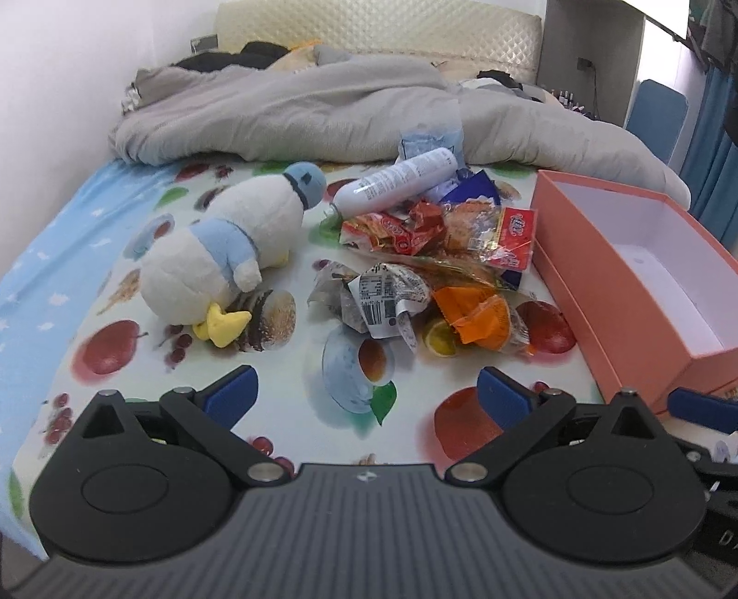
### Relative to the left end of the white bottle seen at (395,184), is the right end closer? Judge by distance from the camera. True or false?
false

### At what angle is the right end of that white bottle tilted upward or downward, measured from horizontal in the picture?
up by 23°

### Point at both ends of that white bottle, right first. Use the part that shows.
(456,159) and (334,211)

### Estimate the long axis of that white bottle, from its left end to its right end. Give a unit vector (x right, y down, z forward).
[0.84, -0.47, 0.27]

